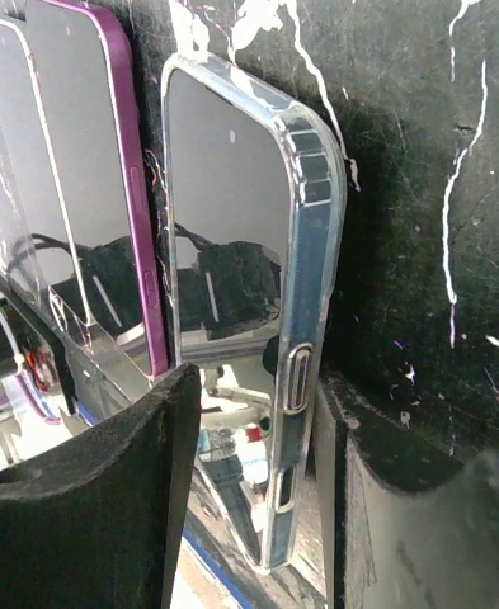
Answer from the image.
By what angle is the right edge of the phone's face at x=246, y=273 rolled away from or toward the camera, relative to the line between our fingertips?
56 deg toward.
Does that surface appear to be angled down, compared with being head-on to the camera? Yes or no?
Yes.
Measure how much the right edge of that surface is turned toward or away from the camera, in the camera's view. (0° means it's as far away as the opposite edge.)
62 deg toward.
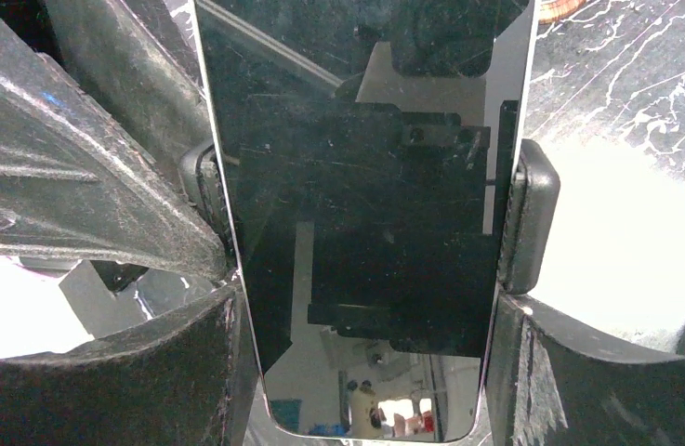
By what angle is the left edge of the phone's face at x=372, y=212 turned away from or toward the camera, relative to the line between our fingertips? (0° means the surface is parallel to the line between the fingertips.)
5 deg away.
